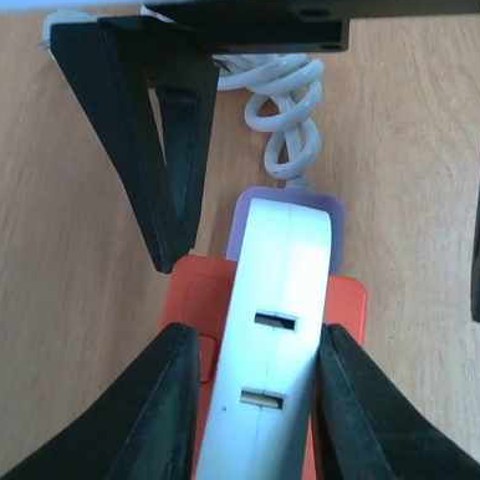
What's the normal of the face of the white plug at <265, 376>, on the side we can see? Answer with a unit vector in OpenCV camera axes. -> (0.00, -0.31, -0.95)
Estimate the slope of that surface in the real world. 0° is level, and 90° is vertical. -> 8 degrees
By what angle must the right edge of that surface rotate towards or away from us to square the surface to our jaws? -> turn it 2 degrees towards us
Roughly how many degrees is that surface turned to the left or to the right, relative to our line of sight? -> 3 degrees to the right
